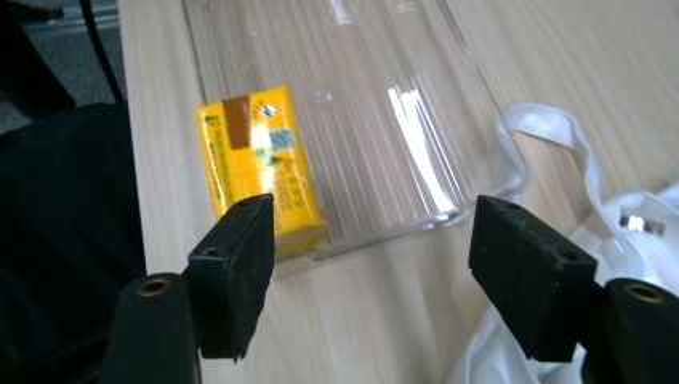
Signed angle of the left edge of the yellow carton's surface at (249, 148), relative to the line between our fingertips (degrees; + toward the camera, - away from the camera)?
-3

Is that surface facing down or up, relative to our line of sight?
Up.

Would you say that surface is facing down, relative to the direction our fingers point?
No.

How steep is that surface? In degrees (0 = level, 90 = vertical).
5°.

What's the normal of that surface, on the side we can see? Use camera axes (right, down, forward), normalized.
[-0.04, -0.26, -0.96]

